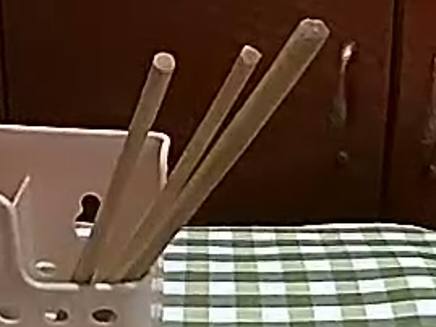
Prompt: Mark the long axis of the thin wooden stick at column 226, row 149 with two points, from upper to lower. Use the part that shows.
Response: column 323, row 22 and column 126, row 274

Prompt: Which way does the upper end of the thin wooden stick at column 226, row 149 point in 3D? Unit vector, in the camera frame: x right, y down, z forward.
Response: (0.48, -0.61, -0.63)

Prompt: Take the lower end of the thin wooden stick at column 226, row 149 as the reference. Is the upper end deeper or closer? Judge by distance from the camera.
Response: closer

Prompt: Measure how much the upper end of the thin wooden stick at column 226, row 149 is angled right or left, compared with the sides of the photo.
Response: 38° right

